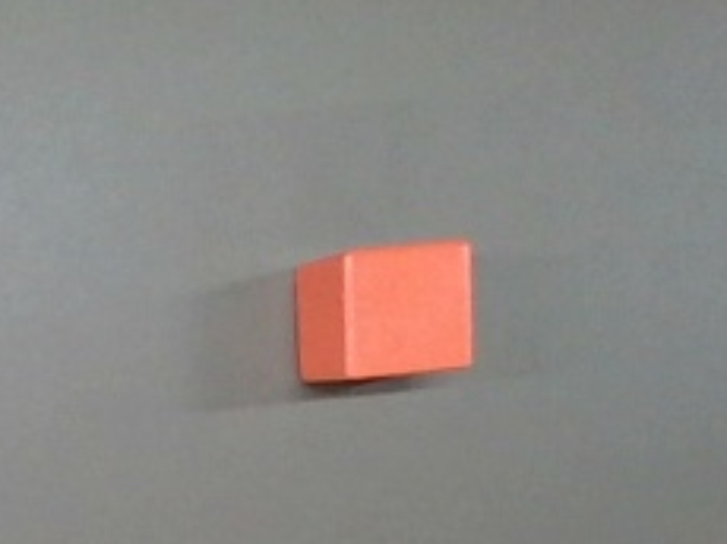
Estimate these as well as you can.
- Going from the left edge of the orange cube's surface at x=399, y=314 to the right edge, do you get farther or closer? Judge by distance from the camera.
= farther
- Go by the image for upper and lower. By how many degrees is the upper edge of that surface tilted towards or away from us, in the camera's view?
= away from us by 3 degrees
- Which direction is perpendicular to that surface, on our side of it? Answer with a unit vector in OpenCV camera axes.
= [0.41, -0.08, -0.91]
